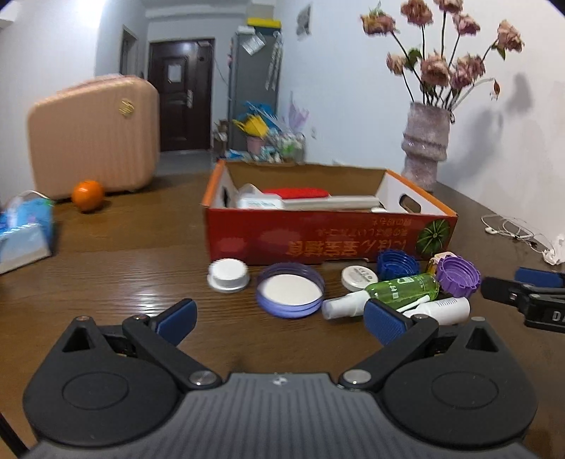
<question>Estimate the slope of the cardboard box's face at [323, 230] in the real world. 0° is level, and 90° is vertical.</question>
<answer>89°</answer>
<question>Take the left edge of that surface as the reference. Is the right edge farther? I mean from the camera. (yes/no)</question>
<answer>Yes</answer>
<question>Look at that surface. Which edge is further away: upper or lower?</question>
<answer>The lower edge</answer>
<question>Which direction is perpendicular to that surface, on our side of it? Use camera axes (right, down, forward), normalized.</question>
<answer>(0.13, 0.49, -0.86)</answer>
